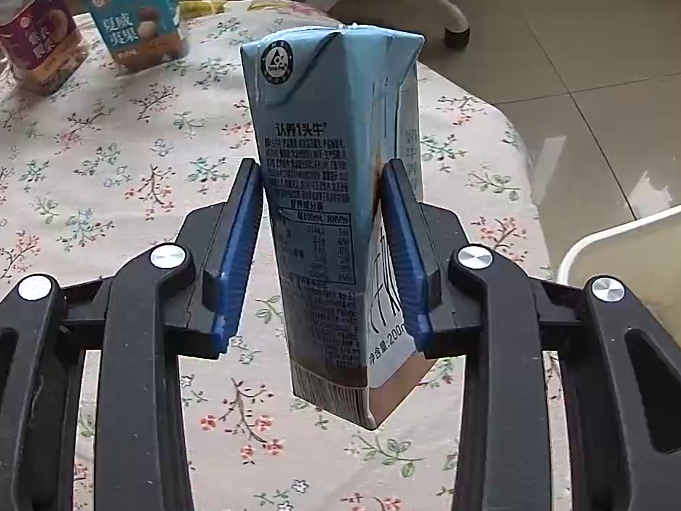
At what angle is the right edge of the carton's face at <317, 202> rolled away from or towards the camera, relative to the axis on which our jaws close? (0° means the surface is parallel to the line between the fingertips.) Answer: towards the camera by 28 degrees
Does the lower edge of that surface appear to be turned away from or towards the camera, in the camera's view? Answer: away from the camera
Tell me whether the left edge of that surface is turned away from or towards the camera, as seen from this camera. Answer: away from the camera
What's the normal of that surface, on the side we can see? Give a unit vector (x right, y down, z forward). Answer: x=-0.43, y=0.45, z=-0.78
